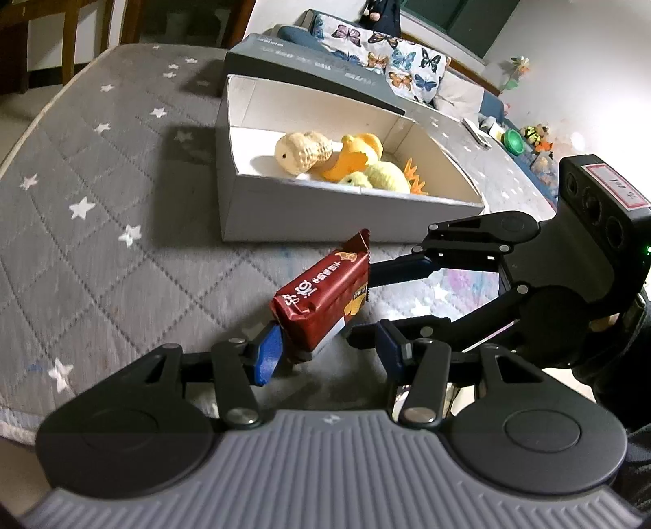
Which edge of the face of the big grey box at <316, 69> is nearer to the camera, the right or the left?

Left

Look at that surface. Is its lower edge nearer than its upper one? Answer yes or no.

Yes

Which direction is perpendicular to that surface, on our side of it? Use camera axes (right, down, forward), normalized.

x=0.37, y=-0.58, z=-0.73

